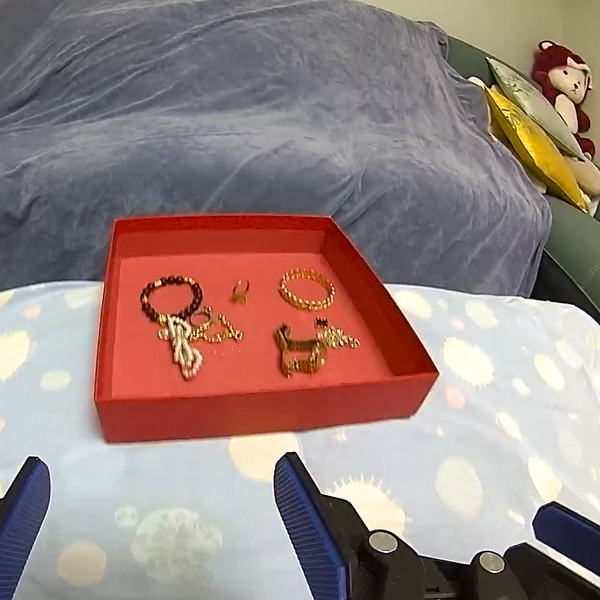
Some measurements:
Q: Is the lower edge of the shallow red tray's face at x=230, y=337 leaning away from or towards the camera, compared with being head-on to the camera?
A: towards
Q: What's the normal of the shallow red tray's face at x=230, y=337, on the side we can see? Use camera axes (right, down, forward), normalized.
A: [0.19, -0.78, -0.59]
